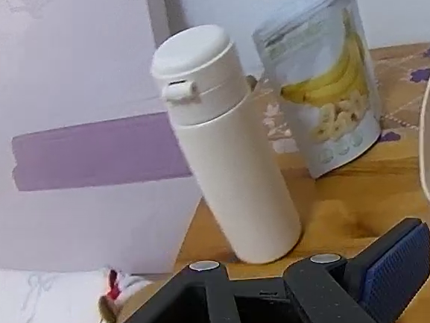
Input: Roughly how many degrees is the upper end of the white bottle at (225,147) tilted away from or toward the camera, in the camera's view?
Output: 33° toward the camera.
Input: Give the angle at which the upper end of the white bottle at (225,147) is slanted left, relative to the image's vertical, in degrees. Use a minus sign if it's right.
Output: 22
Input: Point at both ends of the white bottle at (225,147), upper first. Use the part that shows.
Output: (184,30) and (276,260)
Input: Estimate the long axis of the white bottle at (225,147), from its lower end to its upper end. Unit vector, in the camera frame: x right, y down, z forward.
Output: x=-0.35, y=-0.77, z=-0.53
